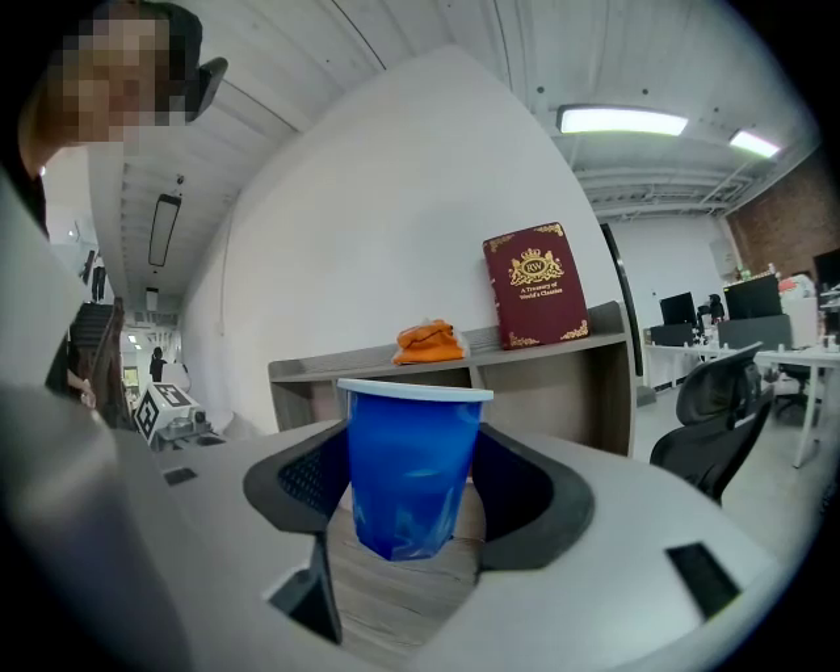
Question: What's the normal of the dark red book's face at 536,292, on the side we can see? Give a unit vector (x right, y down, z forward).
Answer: [-0.46, -0.01, -0.89]

